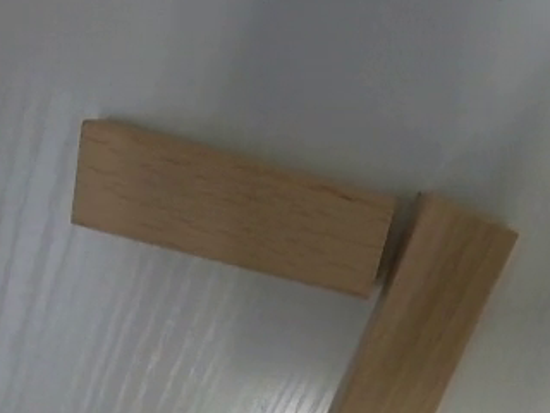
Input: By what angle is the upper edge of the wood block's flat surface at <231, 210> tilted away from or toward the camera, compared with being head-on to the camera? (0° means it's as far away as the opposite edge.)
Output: 5 degrees toward
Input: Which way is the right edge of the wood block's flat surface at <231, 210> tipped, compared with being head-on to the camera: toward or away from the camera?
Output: Toward
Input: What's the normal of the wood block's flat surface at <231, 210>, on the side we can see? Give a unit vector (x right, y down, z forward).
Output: [-0.10, 0.08, -0.99]
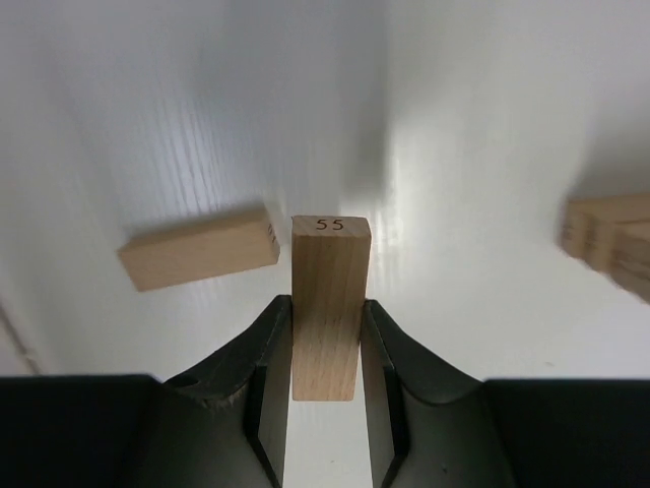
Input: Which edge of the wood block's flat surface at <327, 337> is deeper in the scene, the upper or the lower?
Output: Lower
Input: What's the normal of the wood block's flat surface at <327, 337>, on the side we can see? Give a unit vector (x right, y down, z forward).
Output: [0.06, 0.43, -0.90]
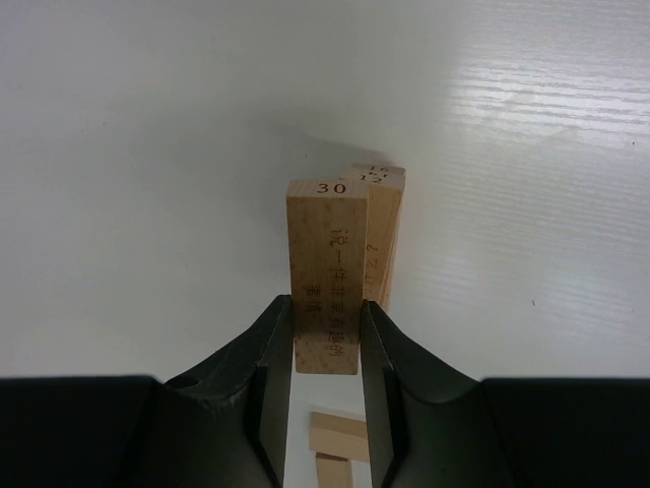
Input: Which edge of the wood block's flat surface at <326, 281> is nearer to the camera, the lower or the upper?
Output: Upper
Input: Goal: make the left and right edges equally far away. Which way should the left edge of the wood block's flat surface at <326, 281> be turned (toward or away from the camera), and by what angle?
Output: Turn it 3 degrees toward the camera
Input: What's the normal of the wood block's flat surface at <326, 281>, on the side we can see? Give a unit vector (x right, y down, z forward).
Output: [-0.05, 0.43, -0.90]
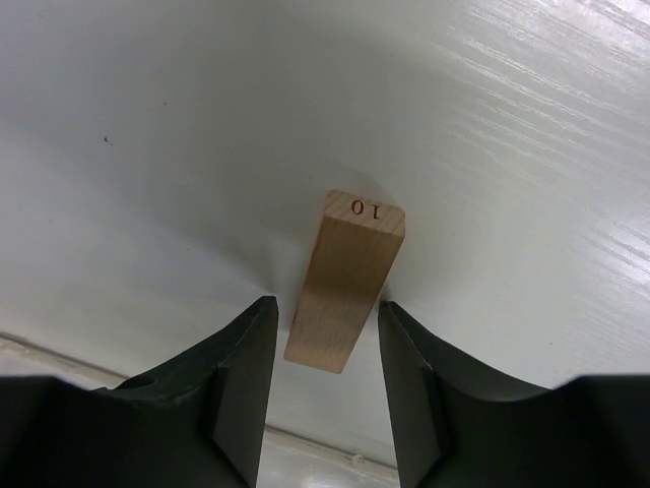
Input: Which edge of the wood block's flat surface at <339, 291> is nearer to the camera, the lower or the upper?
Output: Upper
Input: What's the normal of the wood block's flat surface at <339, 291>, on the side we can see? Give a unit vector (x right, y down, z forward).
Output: [-0.12, 0.61, -0.78]
